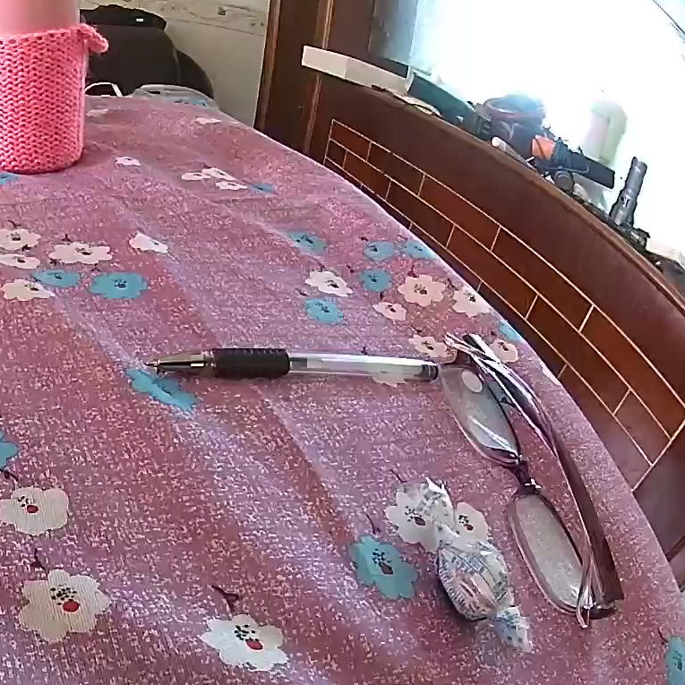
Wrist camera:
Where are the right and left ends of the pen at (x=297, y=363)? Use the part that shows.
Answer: (x=439, y=371) and (x=154, y=365)
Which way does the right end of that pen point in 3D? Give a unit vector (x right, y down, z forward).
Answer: (0.76, 0.02, 0.65)
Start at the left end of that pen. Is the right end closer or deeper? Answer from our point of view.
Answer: Deeper
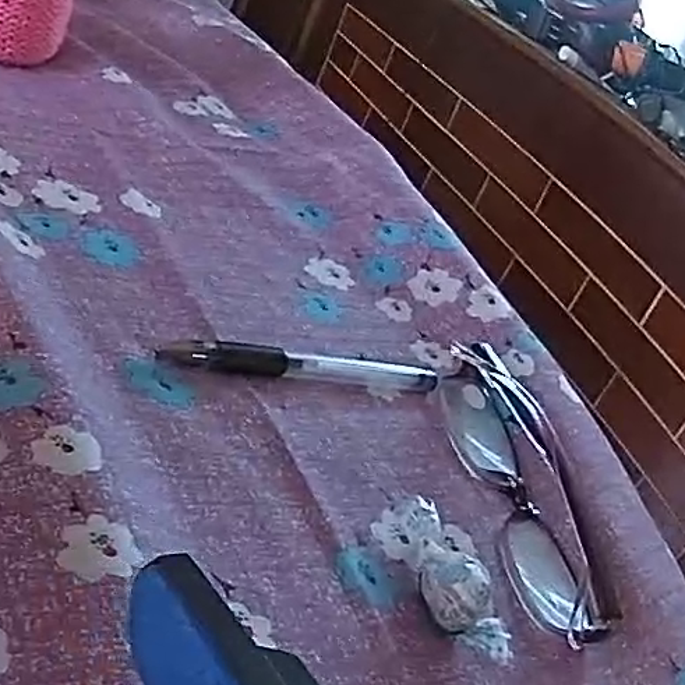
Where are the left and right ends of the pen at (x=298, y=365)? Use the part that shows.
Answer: (x=155, y=348) and (x=439, y=382)
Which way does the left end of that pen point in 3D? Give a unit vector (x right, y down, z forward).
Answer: (-0.73, -0.10, -0.67)
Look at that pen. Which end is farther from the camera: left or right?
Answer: The right end
